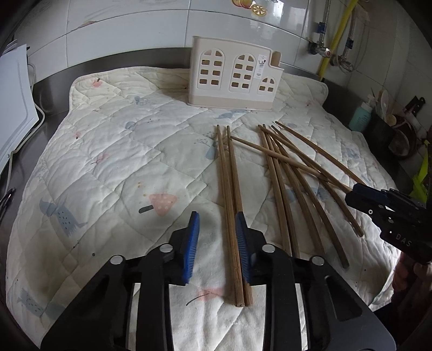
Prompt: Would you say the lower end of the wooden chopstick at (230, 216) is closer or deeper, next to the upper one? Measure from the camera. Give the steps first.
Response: Ends: lower (240, 307); upper (218, 124)
Axis, upper to lower (right, down, forward): [0.06, 0.73, -0.68]
Result: Closer.

